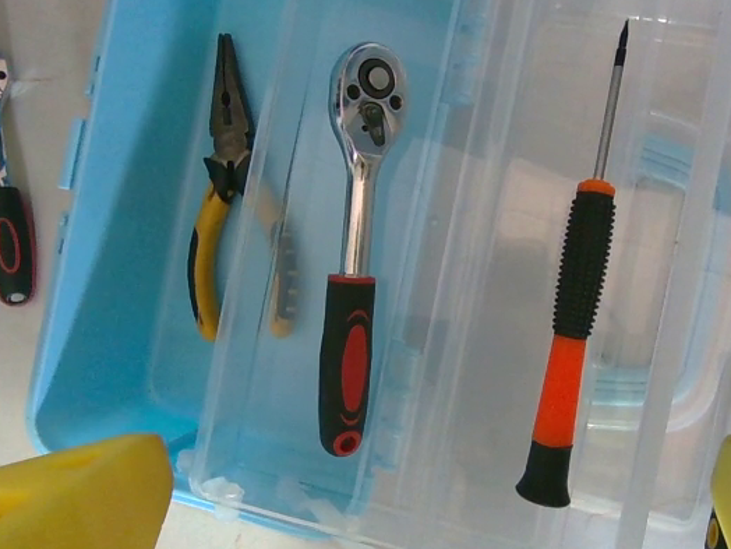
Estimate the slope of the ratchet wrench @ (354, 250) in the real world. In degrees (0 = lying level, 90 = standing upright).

0°

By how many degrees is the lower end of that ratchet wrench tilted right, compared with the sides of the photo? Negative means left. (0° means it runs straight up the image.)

-5

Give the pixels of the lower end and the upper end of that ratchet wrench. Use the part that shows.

(337, 456) and (372, 42)

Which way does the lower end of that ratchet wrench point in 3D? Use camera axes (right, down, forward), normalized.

(-0.08, 1.00, 0.02)

